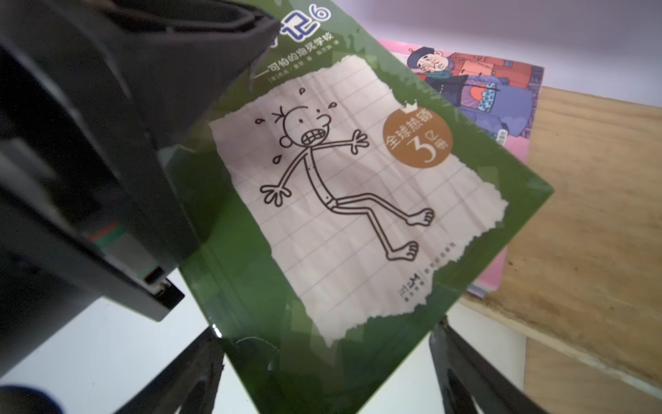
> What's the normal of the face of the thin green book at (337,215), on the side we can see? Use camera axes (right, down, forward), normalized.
x=0.05, y=-0.36, z=-0.93
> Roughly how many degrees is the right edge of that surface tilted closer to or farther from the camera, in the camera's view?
5 degrees farther.
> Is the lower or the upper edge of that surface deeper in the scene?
Upper.
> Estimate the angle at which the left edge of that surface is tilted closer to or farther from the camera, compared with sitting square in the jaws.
2 degrees closer.
